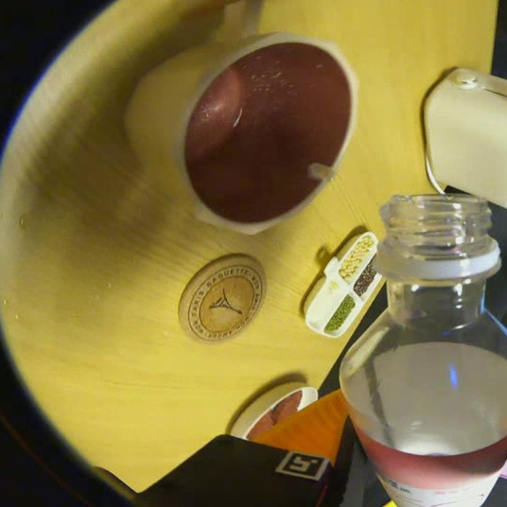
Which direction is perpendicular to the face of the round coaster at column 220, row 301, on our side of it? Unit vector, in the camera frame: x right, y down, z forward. [0.62, 0.28, -0.73]
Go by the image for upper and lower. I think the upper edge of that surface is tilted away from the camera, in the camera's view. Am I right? no
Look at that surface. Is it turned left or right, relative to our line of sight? right
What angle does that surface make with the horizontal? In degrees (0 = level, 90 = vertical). 2 degrees
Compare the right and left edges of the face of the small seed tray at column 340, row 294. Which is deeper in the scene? the right edge
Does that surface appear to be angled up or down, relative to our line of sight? down
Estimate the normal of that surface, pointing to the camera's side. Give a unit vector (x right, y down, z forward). [0.54, 0.29, -0.79]
